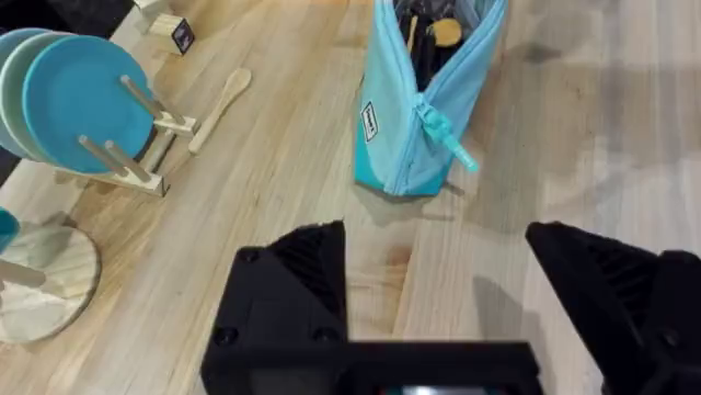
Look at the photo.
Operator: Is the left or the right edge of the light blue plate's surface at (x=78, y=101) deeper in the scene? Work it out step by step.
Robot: Normal (right, down, forward): (0.92, 0.19, -0.34)
Result: right
